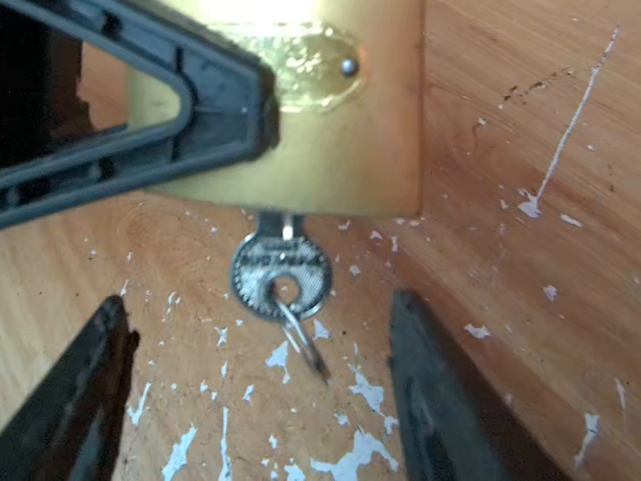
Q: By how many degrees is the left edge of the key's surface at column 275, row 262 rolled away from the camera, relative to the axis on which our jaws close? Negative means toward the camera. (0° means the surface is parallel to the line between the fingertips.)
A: 10
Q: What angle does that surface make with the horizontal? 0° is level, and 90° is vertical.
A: 50 degrees
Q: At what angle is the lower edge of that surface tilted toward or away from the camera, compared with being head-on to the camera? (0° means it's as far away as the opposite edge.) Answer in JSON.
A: {"direction": "away", "degrees": 29}
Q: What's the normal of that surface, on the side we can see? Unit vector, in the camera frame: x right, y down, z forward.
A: x=-0.06, y=0.45, z=-0.89
